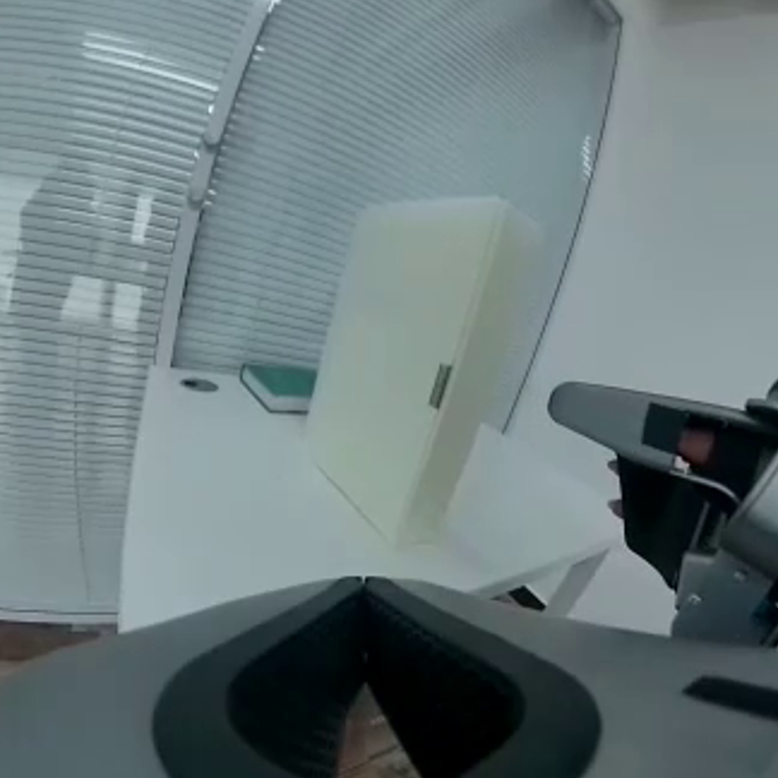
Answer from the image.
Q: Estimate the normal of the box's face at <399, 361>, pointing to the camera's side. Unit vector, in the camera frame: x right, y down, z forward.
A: x=-0.77, y=-0.09, z=-0.64
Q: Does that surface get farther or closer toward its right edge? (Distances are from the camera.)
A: Closer
